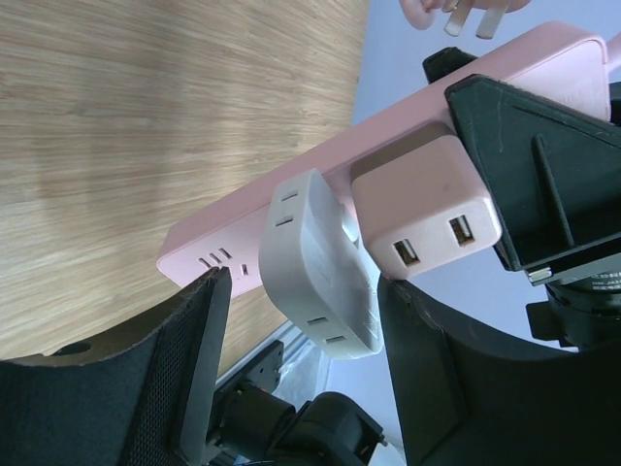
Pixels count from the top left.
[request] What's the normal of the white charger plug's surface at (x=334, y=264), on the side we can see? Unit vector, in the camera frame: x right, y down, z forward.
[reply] (0.83, -0.33, -0.44)
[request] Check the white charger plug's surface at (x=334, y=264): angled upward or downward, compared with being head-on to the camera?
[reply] Upward.
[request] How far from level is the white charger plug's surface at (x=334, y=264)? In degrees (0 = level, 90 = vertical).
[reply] 33 deg.
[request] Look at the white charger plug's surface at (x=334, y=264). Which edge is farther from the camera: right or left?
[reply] The right edge.
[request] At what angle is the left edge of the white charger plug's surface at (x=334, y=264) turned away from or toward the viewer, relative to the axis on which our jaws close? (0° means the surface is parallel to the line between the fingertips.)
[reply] Toward the viewer by 56 deg.
